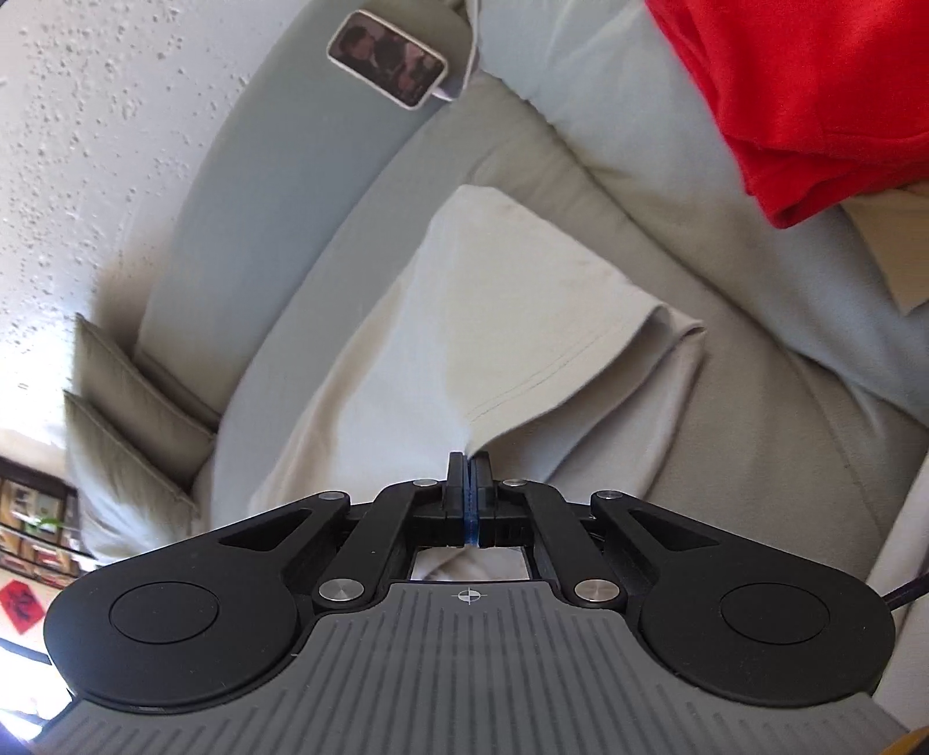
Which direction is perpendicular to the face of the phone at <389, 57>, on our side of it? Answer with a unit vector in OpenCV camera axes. (-0.18, 0.56, -0.81)
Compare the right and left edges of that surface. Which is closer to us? The right edge
